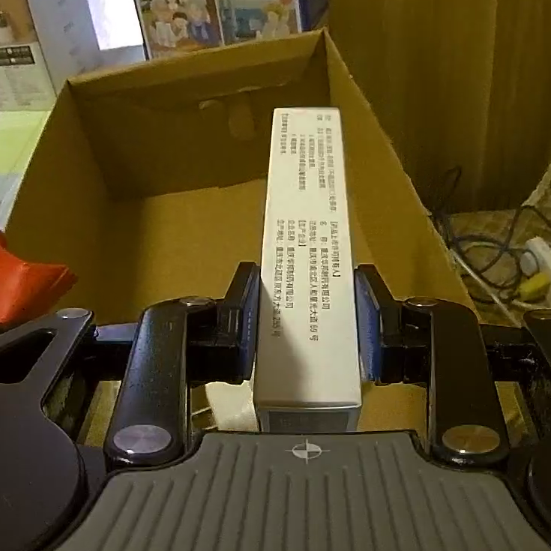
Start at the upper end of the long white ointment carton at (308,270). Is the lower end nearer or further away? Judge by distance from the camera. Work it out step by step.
Ends: lower (308,432); upper (308,107)
Axis, upper to lower (right, down, forward): (-0.04, 0.73, -0.68)
Result: nearer

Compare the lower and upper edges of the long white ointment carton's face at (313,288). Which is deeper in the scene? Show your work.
Normal (right, down, forward): (-0.06, -0.68, -0.73)
Result: upper

